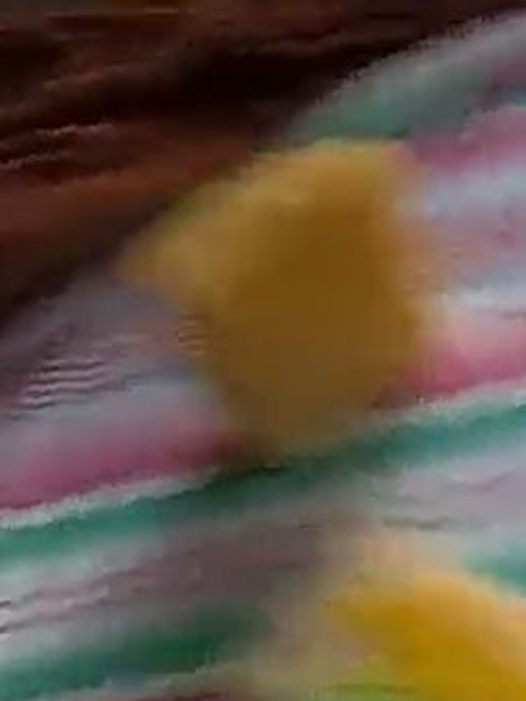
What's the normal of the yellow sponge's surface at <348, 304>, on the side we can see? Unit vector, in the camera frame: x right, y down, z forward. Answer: (0.38, 0.51, -0.77)
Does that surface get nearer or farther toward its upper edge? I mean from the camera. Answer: nearer
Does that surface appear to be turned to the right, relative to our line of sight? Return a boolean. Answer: true
